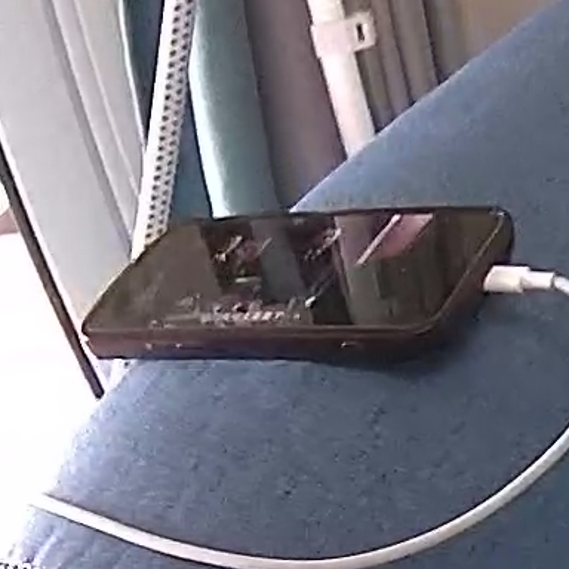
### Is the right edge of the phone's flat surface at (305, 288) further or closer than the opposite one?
closer

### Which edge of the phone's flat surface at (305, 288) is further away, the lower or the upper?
the upper edge

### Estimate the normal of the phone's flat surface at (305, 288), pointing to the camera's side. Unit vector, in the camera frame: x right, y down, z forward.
(-0.31, -0.82, -0.49)

